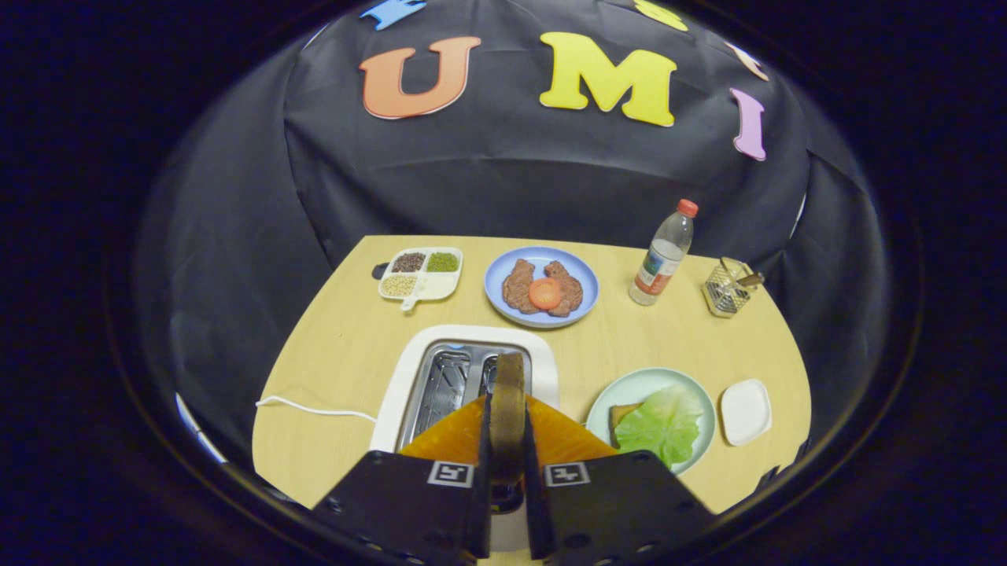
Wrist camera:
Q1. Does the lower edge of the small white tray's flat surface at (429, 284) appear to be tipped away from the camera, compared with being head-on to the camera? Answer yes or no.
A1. No

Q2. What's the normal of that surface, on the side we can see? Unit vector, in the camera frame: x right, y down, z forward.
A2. x=0.03, y=-0.70, z=-0.71

